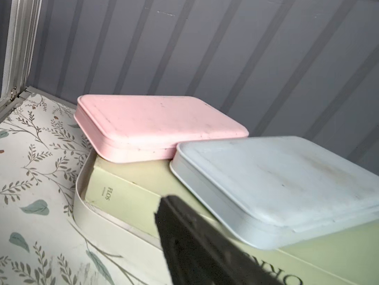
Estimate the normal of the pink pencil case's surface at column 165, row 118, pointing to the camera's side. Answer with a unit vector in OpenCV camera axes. [0.41, -0.80, -0.43]
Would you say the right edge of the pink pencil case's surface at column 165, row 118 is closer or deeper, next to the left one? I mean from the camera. deeper
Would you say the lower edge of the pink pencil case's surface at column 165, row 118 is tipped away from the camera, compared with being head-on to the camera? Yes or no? no
